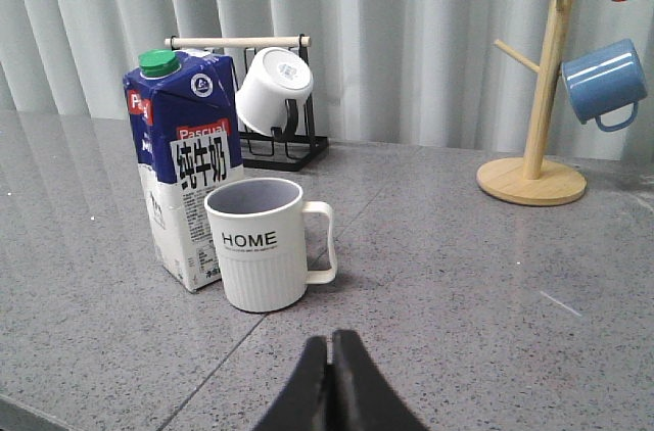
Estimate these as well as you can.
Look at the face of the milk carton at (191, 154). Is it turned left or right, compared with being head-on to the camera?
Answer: right
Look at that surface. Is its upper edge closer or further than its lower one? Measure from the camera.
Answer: closer
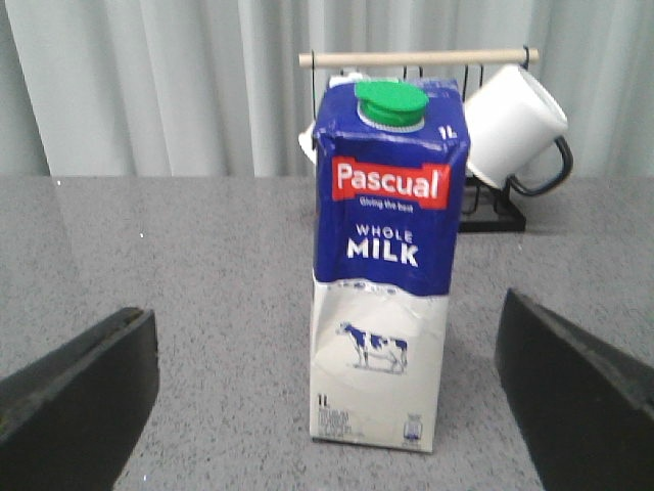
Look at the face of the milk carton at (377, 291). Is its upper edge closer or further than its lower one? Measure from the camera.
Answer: closer
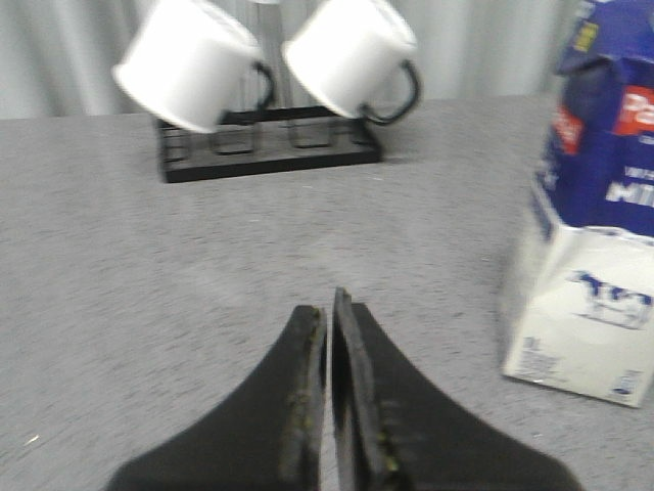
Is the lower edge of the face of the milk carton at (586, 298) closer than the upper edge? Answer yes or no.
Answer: no
